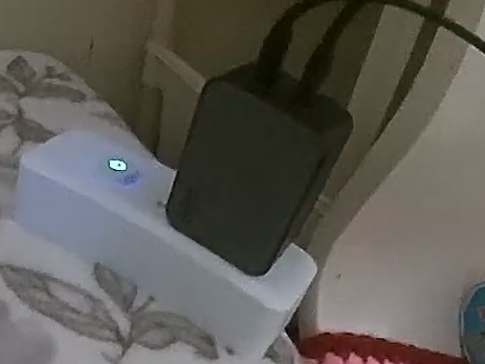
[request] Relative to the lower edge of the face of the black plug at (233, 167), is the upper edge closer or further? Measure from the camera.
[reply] closer
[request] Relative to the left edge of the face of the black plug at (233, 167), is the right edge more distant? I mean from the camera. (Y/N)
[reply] N
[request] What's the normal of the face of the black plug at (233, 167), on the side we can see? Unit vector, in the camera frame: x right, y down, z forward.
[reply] [-0.35, 0.39, -0.85]
